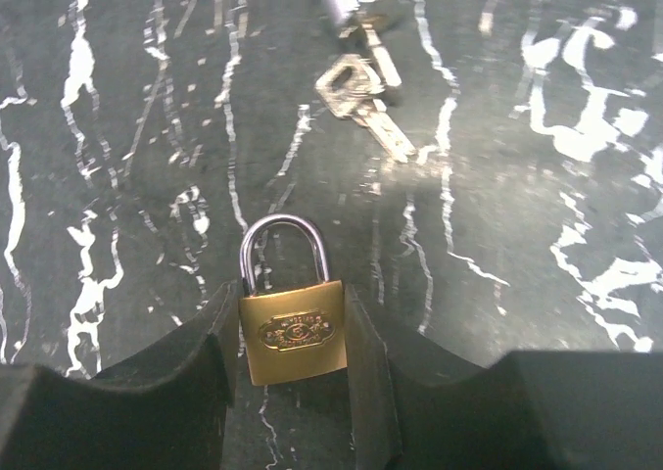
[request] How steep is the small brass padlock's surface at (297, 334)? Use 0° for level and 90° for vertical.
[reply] 10 deg
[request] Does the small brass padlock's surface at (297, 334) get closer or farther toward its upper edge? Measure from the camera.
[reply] closer
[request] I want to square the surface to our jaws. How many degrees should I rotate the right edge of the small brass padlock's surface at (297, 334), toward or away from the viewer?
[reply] turn it away from the viewer by 5 deg
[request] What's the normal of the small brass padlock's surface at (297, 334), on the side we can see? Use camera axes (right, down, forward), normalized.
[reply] x=-0.01, y=0.09, z=-1.00
